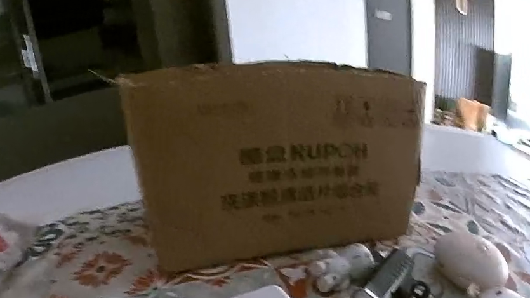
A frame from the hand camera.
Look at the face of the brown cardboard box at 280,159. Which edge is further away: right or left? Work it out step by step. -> Normal (right, down, forward): x=0.38, y=0.27, z=-0.88
Result: Right.
